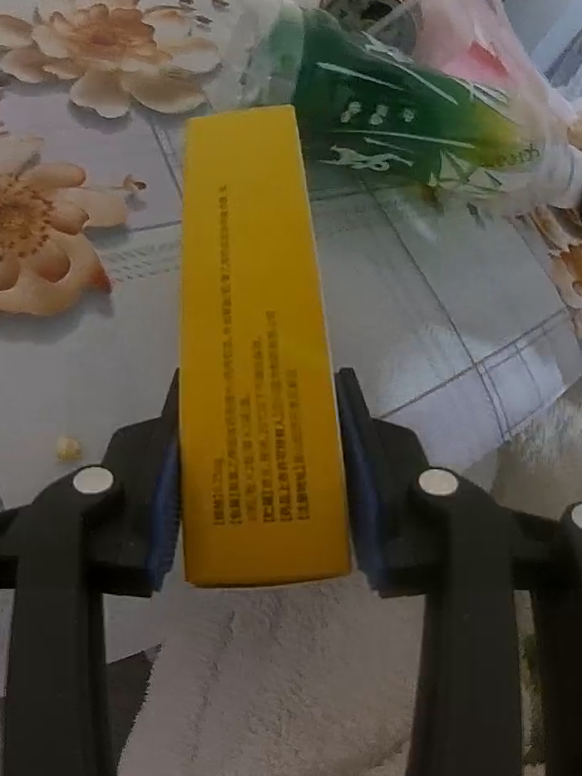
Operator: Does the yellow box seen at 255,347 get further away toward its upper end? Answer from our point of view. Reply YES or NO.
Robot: YES
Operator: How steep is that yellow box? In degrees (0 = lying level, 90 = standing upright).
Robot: 2 degrees
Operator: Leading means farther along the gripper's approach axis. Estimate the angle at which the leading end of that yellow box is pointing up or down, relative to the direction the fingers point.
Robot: 45 degrees up
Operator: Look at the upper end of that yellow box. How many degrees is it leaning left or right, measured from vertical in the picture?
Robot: 4 degrees left
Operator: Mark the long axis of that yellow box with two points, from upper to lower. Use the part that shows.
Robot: 239,108 and 271,584
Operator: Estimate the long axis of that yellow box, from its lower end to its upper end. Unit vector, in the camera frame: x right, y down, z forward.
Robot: [-0.09, -0.96, 0.27]
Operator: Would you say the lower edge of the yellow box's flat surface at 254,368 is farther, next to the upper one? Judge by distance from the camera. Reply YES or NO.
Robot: NO
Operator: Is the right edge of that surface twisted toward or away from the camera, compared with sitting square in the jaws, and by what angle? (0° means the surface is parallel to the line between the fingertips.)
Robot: 5 degrees toward
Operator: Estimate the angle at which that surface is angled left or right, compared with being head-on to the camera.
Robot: 4 degrees left
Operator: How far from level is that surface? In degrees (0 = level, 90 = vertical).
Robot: 24 degrees
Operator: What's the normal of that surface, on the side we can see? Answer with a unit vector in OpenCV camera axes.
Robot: [0.00, -0.27, -0.96]
